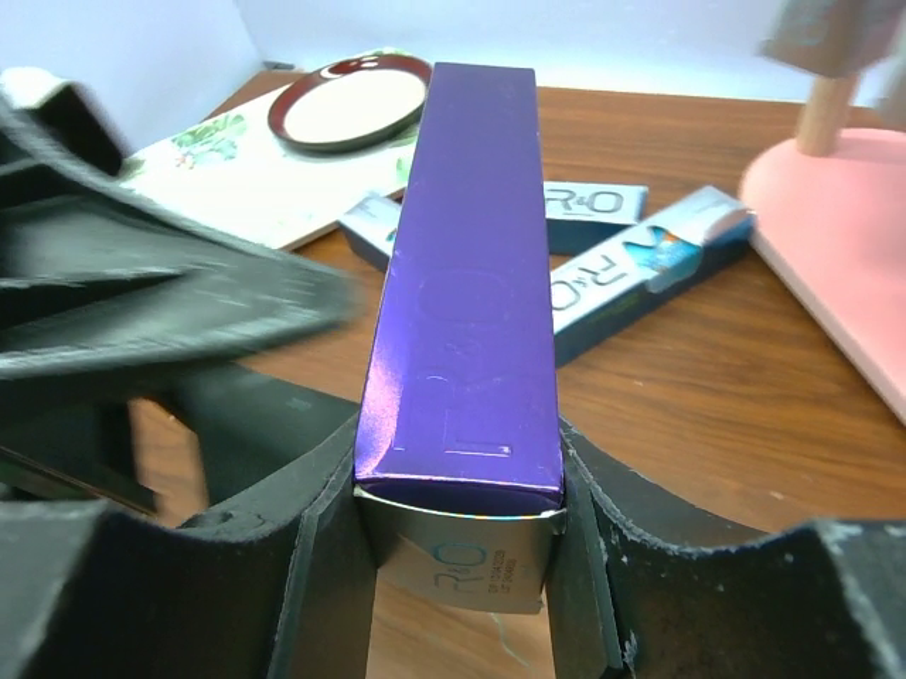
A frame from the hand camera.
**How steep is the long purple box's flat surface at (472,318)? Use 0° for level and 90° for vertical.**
9°

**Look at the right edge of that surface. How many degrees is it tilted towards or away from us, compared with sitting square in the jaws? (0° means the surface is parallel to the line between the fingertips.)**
0°

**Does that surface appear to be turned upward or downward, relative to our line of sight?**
upward

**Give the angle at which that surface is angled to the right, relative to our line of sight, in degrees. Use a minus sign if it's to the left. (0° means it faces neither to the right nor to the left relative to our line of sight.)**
0

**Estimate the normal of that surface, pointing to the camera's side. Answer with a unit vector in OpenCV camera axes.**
(-0.02, -0.64, -0.77)

